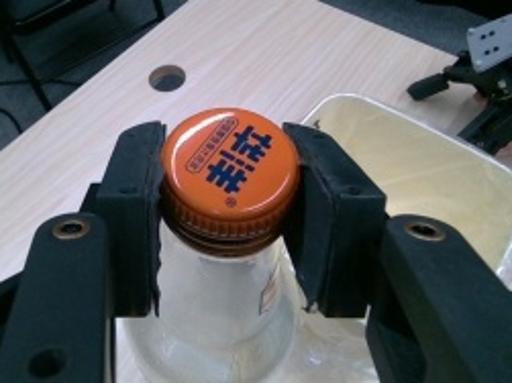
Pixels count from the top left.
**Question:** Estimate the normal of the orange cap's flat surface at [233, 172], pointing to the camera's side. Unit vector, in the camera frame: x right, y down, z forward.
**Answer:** x=0.11, y=-0.55, z=-0.83

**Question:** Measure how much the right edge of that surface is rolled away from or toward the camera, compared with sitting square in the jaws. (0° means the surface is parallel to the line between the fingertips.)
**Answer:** toward by 1 degree

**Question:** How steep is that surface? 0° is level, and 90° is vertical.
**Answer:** 6 degrees

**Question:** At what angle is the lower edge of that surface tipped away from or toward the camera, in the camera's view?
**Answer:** toward by 36 degrees

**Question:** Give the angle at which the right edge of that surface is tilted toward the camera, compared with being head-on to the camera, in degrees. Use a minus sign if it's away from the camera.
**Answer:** -5

